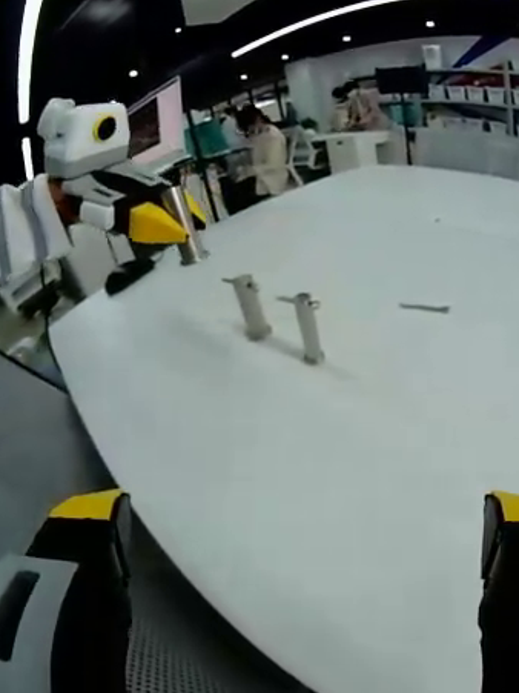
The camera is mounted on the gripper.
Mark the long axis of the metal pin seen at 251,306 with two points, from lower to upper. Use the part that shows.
261,340 and 241,273
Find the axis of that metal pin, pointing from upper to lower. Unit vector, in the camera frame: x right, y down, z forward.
[0.24, 0.77, 0.59]
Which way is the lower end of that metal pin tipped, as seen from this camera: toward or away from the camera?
Away.
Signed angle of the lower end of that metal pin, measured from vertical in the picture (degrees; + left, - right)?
-16
